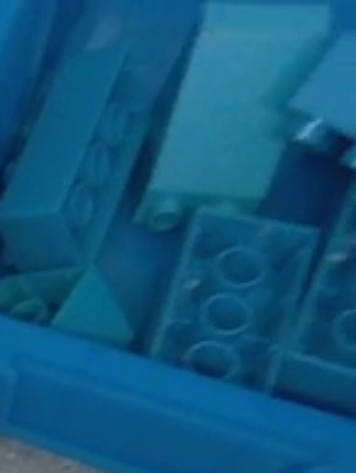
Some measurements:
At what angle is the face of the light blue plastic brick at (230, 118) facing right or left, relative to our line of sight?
5 degrees right.
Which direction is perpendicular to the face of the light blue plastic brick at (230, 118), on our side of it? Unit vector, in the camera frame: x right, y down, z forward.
[0.07, 0.05, -1.00]
